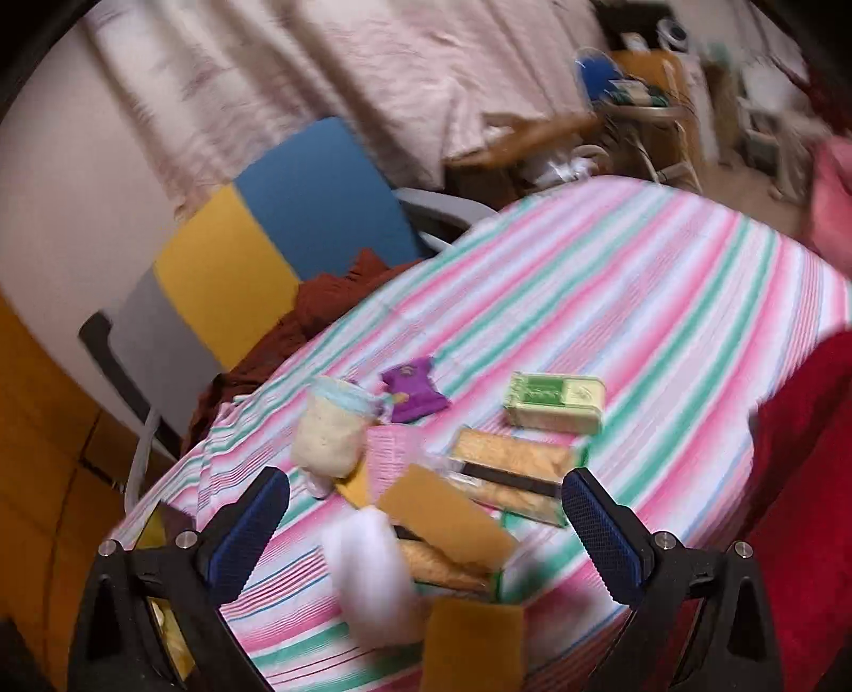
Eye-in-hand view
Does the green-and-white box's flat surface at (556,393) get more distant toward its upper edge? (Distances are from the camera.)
yes
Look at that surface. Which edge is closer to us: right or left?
right
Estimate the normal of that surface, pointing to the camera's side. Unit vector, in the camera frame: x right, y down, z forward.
(-0.45, -0.65, -0.62)
